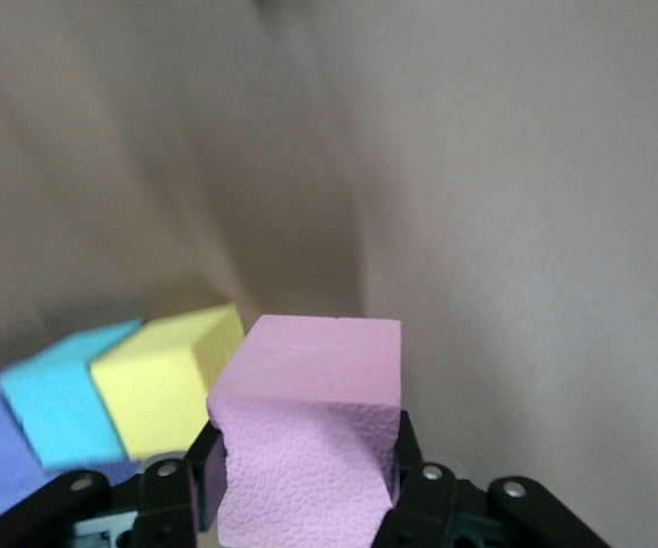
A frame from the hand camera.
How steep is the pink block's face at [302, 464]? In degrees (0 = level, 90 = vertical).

3 degrees

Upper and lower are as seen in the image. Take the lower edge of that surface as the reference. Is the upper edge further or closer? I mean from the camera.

Closer

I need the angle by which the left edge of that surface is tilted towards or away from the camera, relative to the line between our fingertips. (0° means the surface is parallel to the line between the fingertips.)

6 degrees away

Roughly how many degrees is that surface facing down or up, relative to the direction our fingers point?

11 degrees down

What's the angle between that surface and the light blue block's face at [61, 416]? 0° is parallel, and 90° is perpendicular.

4 degrees

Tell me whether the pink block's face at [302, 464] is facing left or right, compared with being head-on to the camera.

Left

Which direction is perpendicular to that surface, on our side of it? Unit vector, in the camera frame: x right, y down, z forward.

(-0.12, 0.27, -0.96)

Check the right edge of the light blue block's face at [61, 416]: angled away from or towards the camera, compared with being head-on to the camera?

Towards

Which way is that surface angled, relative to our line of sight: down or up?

Down

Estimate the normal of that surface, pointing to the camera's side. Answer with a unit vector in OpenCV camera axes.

(-0.18, 0.28, -0.94)

